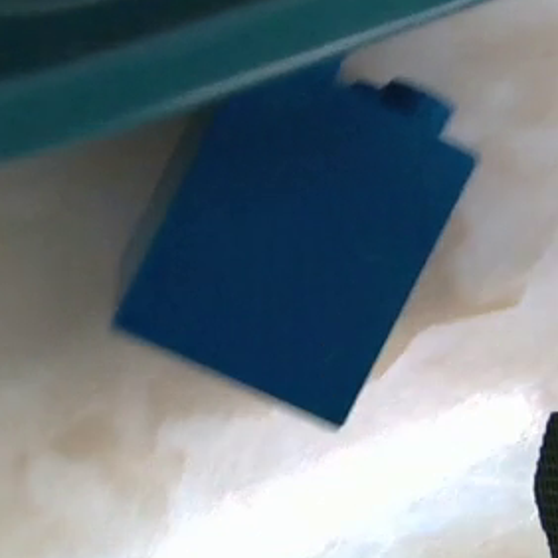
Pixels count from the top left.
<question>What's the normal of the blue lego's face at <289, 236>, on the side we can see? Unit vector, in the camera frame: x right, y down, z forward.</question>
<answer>(0.17, 0.21, -0.96)</answer>
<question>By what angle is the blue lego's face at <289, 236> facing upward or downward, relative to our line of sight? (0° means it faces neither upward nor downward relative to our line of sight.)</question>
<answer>Down by 9°.</answer>
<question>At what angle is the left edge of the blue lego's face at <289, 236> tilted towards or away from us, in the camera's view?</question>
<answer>Towards by 11°.</answer>
